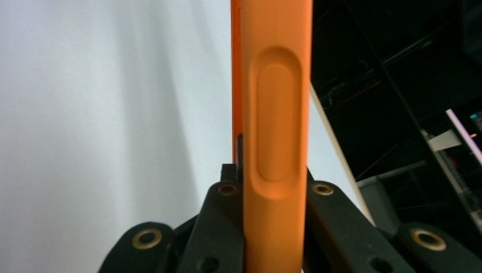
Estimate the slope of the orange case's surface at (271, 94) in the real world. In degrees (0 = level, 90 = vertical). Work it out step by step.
Normal (right, down, forward): [-0.06, 0.24, -0.97]
Up: [0.70, -0.44, -0.56]
Result: 66 degrees
